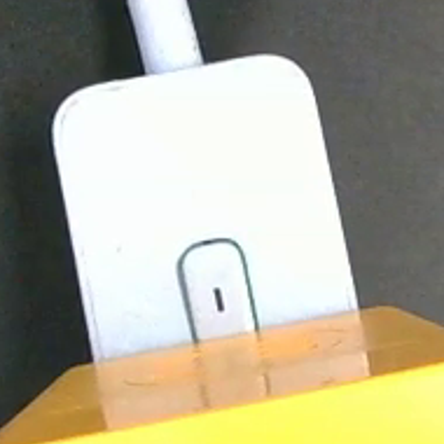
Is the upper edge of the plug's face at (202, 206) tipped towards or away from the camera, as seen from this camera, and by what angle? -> Away by 4 deg.
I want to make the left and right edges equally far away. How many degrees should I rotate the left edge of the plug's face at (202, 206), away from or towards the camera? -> 0 deg.
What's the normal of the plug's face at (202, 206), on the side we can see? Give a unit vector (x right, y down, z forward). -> [0.02, -0.05, -1.00]
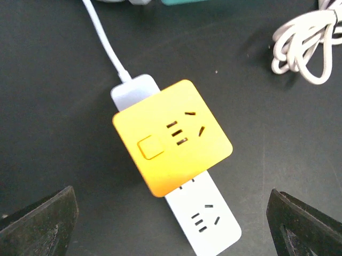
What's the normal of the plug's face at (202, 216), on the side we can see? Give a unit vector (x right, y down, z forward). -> [0.10, -0.24, -0.97]
